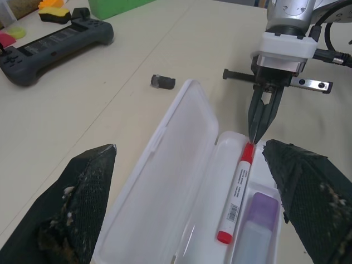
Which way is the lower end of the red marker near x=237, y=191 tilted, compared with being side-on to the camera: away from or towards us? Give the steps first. Ends: lower x=222, y=242; upper x=251, y=143
Axis, upper to lower (right, down, forward): [-0.39, 0.80, -0.45]
Result: towards
